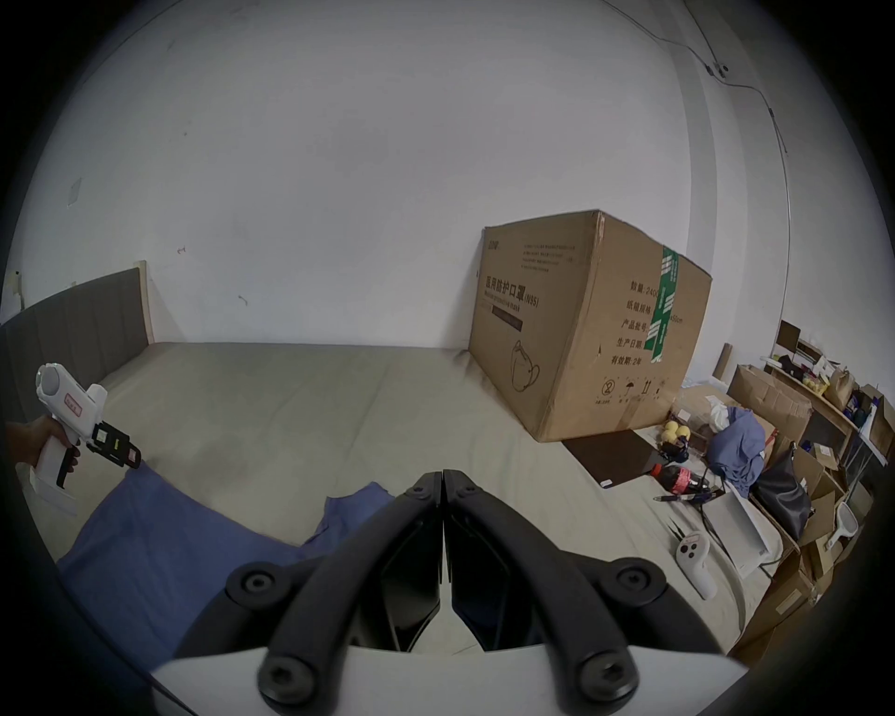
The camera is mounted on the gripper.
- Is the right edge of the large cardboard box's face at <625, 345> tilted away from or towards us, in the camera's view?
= away
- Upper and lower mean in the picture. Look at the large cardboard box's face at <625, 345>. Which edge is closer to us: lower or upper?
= upper
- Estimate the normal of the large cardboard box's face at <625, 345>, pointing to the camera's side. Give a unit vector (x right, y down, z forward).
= (0.18, 0.38, -0.91)
